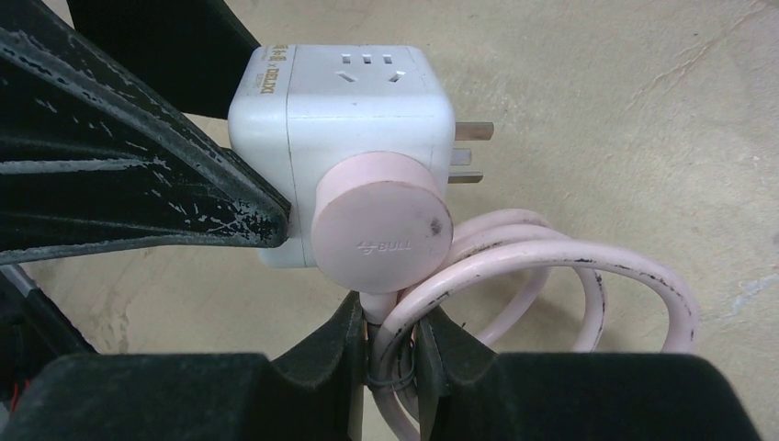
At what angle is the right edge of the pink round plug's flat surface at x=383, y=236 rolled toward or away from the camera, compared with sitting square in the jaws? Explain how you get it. Normal (right, down, forward): x=0.07, y=0.45, z=-0.89
Line between the fingertips: x=1.00, y=0.00, z=-0.02
Result: away by 5 deg
